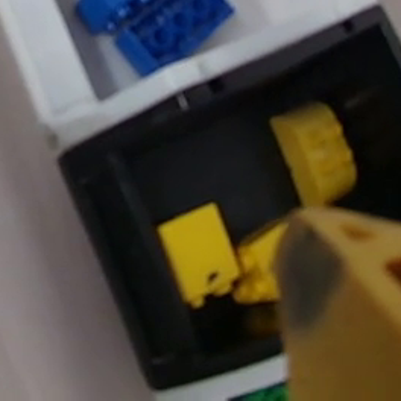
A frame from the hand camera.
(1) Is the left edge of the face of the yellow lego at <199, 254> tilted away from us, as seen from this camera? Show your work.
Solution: Normal (right, down, forward): (0.44, -0.17, -0.88)
Result: No
